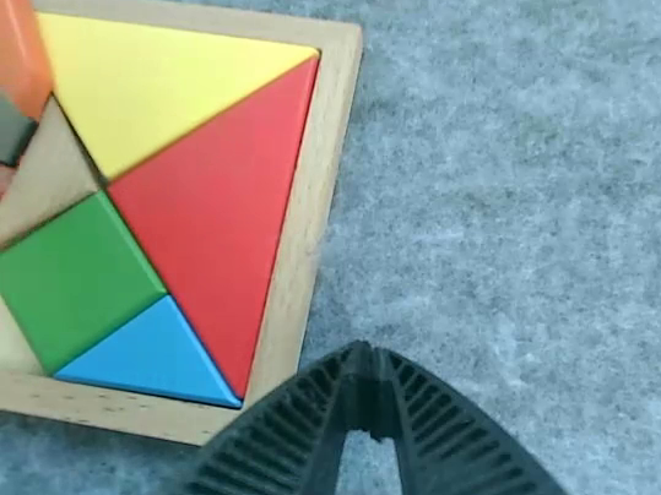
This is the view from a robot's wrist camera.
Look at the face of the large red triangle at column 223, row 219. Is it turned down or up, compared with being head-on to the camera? Up
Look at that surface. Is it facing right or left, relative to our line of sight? Left
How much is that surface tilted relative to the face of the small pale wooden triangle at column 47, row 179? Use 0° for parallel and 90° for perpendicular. 3°
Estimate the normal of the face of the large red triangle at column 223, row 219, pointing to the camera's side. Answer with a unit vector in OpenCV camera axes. (-0.14, -0.25, -0.96)
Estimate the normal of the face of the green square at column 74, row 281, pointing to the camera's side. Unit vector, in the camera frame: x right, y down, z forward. (-0.16, -0.25, -0.95)
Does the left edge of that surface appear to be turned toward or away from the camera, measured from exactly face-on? Away
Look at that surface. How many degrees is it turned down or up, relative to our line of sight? 14° up
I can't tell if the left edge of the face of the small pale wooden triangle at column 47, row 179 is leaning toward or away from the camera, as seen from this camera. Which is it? Away
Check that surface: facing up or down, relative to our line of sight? Up
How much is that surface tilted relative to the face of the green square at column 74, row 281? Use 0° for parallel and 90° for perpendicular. 1°
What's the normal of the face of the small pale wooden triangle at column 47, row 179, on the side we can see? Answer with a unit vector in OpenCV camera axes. (-0.18, -0.26, -0.95)
